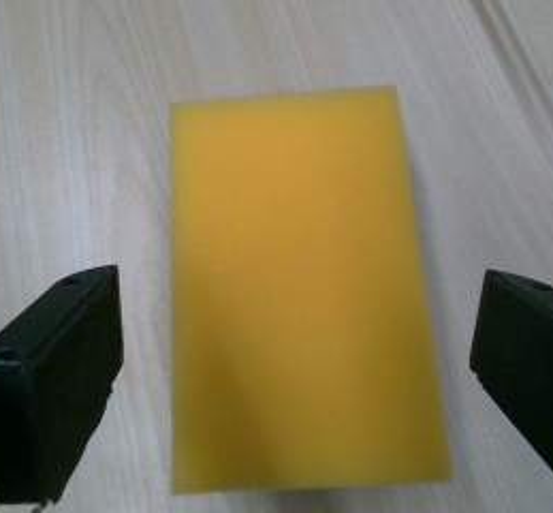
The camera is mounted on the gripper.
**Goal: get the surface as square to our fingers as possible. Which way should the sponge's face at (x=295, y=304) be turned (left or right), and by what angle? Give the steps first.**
Normal (right, down, forward): x=-0.01, y=-0.24, z=-0.97
Fingers: x=-0.06, y=-0.31, z=0.95
Result: turn it right by 5°

